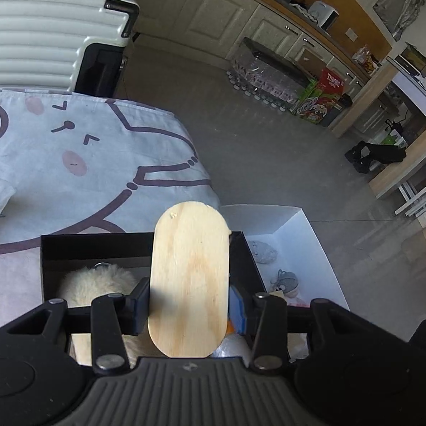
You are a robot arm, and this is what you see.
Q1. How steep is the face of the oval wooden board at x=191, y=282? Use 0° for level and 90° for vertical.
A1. 33°.

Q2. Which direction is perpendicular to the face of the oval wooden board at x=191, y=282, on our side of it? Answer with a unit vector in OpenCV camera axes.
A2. (0.07, -0.30, -0.95)

